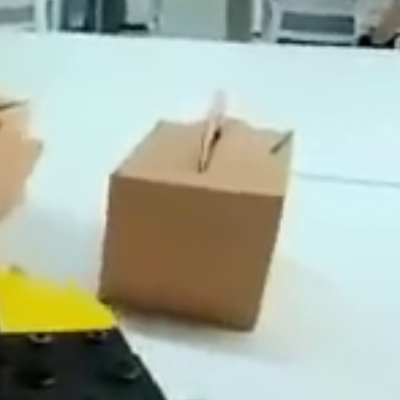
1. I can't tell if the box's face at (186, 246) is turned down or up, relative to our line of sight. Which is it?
down
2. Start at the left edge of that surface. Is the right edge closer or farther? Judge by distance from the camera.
closer
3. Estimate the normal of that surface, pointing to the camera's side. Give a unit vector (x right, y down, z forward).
x=-0.20, y=0.42, z=-0.89
